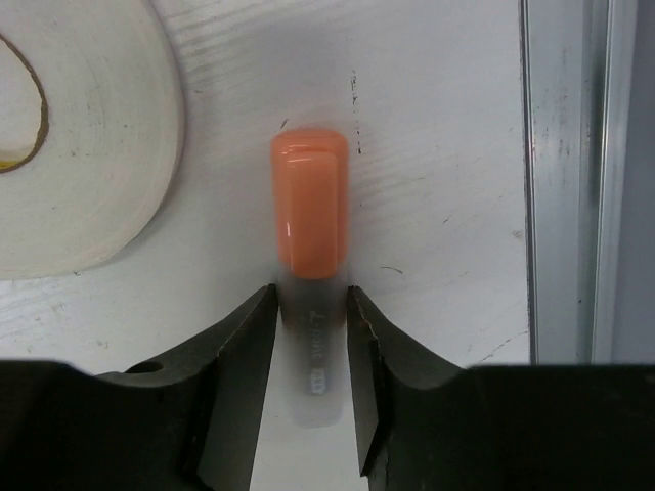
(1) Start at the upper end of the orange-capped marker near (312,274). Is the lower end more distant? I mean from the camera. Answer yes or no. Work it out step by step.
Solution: Ends: lower (315,426); upper (309,129)
Axis, upper to lower (right, down, forward): [0.00, 0.87, 0.50]
Result: yes
